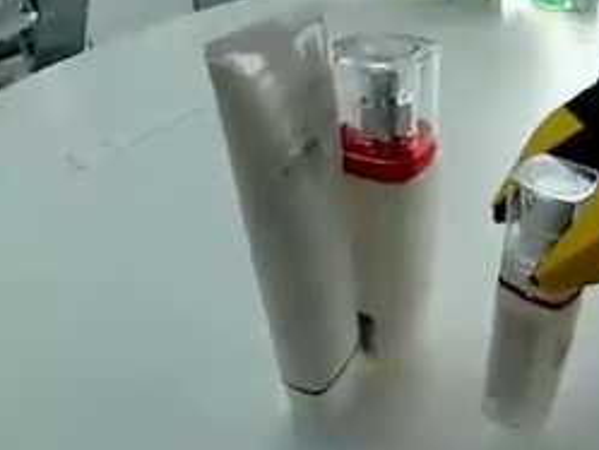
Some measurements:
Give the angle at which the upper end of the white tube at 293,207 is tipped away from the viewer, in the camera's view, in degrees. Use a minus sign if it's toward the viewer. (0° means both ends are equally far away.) -37
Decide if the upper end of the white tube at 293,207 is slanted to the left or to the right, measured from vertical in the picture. Left
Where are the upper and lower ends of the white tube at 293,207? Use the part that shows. 263,21 and 326,393
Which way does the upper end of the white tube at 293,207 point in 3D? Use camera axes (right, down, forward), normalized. [-0.14, -0.82, -0.55]
